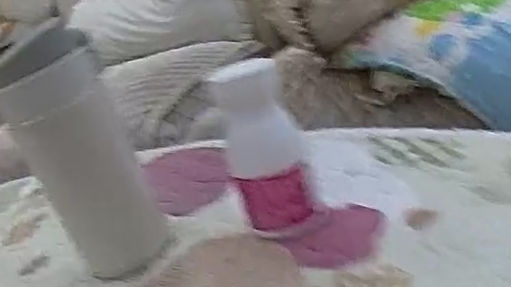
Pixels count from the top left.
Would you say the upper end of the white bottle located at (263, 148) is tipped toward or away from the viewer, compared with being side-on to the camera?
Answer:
Toward the viewer.
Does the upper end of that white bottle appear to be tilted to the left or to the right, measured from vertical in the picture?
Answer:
To the left.
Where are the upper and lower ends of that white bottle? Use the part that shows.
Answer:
(239, 62) and (286, 236)
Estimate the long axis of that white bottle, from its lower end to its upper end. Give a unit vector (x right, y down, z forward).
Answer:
(-0.25, -0.95, -0.18)
